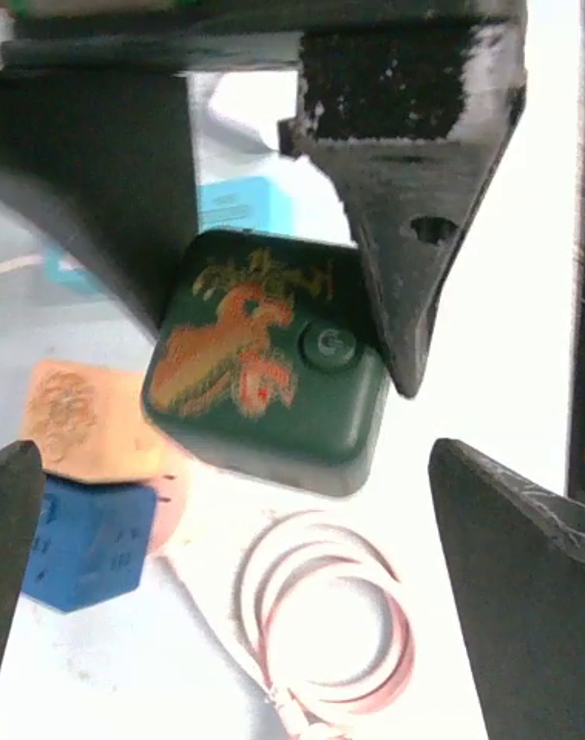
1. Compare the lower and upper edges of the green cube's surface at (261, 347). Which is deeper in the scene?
upper
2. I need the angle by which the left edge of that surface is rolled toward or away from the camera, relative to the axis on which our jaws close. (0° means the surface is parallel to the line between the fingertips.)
away by 11°
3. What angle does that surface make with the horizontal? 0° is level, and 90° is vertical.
17°
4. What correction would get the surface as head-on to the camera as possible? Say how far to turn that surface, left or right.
turn it right by 10°
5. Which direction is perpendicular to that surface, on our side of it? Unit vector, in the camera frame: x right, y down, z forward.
(-0.12, -0.32, -0.94)
